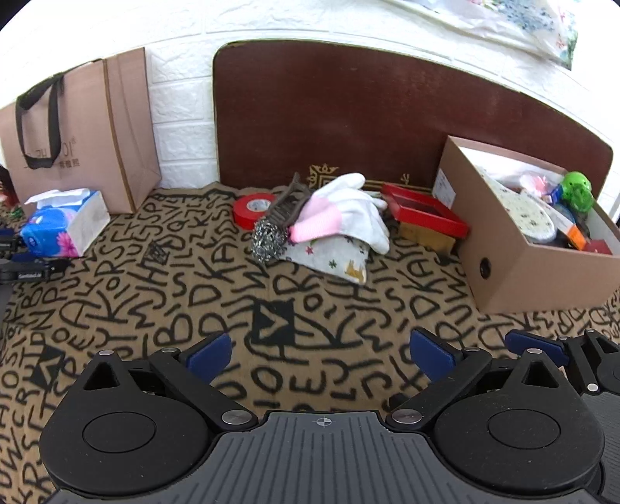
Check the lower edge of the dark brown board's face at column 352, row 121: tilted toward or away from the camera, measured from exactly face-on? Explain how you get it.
Normal (right, down, forward): (-0.04, 0.63, -0.77)
Result: away

